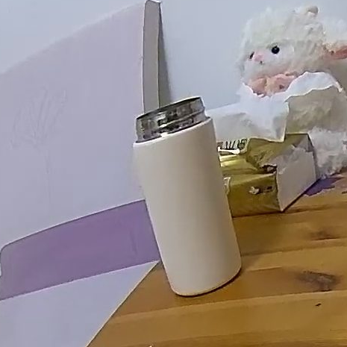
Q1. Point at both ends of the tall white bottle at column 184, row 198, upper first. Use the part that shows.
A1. column 168, row 104 and column 206, row 292

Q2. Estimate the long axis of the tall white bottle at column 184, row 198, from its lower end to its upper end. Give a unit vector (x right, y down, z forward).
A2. [-0.24, -0.95, -0.21]

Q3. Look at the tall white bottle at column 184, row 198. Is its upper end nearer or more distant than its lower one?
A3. nearer

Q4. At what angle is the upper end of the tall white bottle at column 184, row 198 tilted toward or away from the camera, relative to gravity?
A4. 1° toward

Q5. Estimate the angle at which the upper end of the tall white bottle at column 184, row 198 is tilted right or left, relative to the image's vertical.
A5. 11° left

